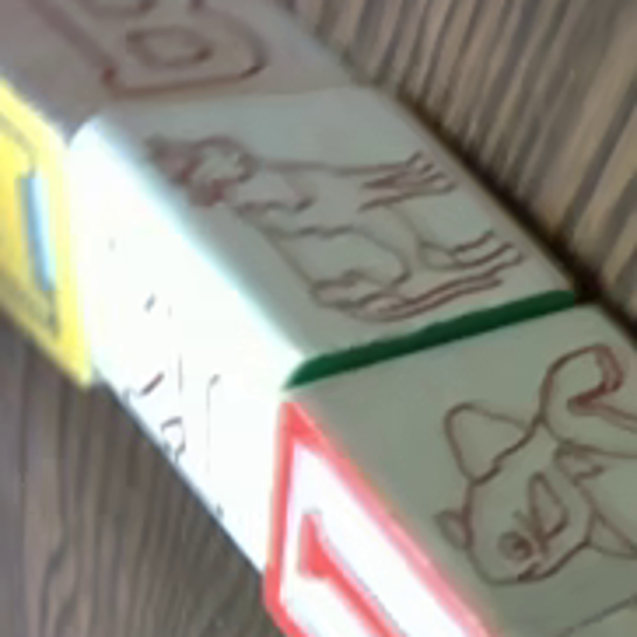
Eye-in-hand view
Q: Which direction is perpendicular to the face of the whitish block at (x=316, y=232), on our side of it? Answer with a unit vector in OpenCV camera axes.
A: (0.07, -0.69, -0.72)
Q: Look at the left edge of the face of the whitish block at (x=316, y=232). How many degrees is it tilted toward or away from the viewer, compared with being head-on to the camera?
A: Toward by 7°
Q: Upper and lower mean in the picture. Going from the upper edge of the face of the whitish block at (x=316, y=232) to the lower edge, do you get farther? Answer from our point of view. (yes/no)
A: No
